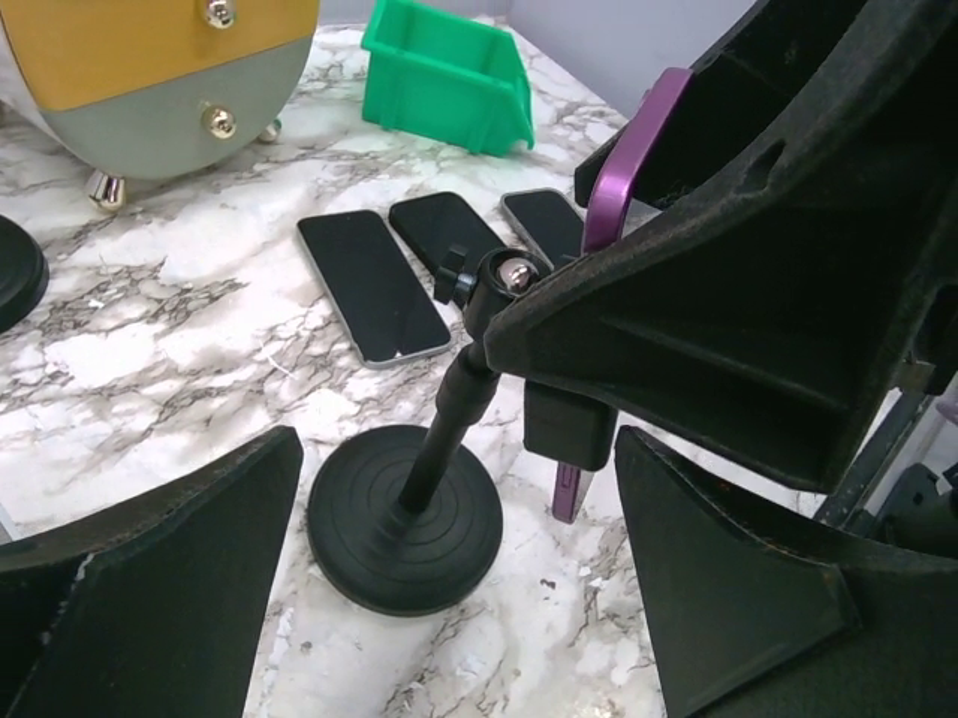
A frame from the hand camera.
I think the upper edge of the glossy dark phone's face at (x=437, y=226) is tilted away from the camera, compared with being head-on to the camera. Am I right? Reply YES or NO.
YES
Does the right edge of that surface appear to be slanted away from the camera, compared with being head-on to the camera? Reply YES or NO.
YES
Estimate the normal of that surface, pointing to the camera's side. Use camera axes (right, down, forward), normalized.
[0.26, -0.60, -0.76]
